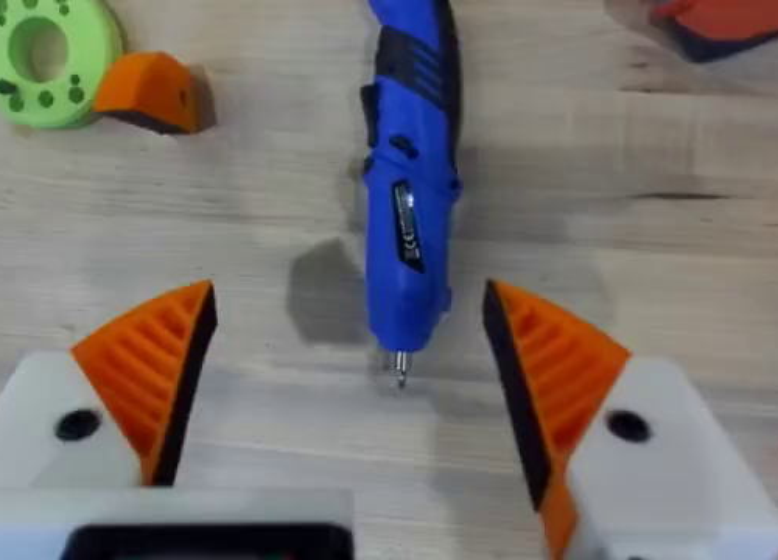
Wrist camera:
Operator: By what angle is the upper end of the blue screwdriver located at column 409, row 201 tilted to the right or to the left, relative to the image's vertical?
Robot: 3 degrees right
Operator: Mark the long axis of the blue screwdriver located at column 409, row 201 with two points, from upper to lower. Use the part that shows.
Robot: column 420, row 0 and column 399, row 386
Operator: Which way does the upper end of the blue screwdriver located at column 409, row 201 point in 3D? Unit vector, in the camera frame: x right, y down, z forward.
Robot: (0.05, -0.99, -0.10)
